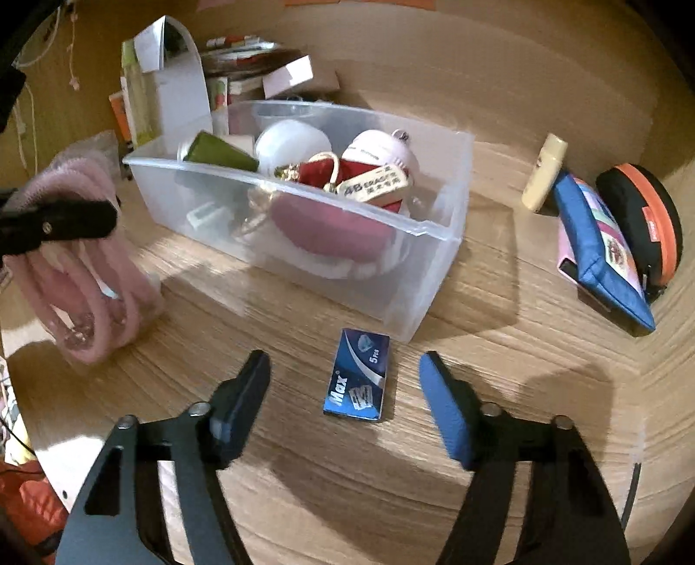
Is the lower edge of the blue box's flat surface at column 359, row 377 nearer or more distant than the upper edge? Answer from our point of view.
Nearer.
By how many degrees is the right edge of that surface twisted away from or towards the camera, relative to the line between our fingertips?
Away from the camera by 4°.
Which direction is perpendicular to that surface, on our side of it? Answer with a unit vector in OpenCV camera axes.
(0.08, -0.65, -0.76)
